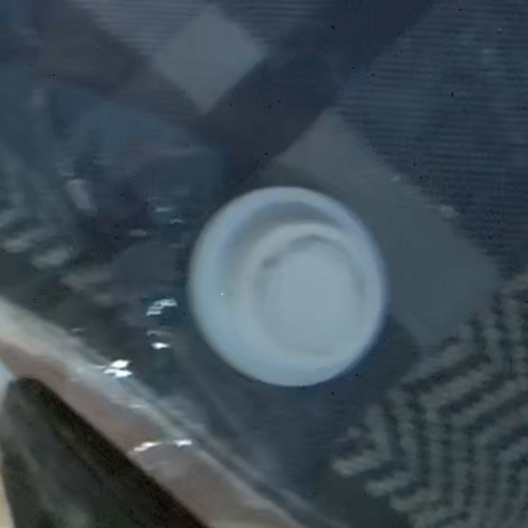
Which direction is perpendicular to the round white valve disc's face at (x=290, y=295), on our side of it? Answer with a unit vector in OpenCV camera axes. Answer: [0.53, 0.03, -0.85]
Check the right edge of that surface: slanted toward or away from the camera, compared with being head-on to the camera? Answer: away
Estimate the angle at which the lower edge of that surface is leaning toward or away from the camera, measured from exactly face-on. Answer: away by 4 degrees
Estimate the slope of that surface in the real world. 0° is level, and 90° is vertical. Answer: 3 degrees
